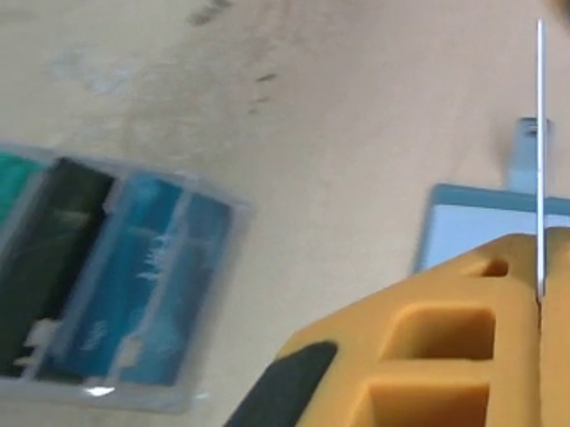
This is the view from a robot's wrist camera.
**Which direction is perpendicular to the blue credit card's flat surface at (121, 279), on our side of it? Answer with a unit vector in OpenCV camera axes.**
(0.38, -0.19, -0.90)

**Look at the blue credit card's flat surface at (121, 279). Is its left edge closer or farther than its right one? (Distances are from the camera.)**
Closer

